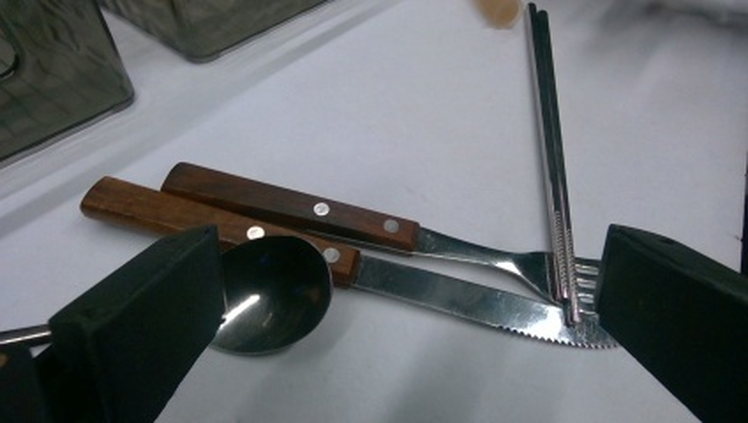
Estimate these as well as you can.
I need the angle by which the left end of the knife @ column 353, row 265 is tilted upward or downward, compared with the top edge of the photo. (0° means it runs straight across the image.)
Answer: 17 degrees upward
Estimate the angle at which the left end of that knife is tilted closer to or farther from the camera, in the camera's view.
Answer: 1 degree closer to the camera
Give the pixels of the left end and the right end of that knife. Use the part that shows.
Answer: column 89, row 184 and column 615, row 344
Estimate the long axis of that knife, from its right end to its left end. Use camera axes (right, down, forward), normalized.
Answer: x=-0.96, y=-0.29, z=-0.02
